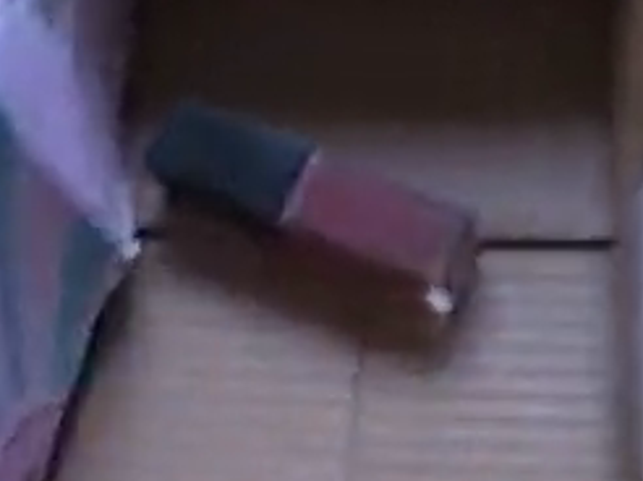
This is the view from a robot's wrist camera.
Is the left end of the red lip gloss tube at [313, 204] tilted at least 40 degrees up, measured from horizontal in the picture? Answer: no
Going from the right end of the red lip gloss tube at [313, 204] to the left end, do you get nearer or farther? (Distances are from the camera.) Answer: farther
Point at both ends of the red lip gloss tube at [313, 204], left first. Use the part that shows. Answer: [152, 130] and [475, 276]
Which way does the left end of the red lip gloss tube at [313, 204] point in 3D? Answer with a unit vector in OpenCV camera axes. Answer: x=-0.86, y=-0.38, z=0.34
